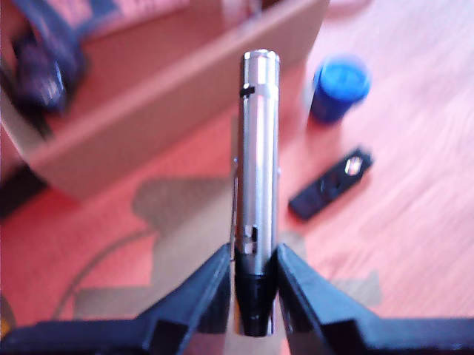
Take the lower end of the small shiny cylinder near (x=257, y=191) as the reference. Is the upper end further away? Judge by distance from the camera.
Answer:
yes
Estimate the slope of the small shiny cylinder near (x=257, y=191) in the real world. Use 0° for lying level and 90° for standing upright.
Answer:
8°
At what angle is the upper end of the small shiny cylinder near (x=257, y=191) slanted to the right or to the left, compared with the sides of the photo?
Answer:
to the right by 1°
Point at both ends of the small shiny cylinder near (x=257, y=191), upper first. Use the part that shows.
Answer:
(x=261, y=49) and (x=253, y=336)
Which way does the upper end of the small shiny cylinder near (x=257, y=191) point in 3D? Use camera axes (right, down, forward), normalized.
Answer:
[0.04, -0.98, 0.20]
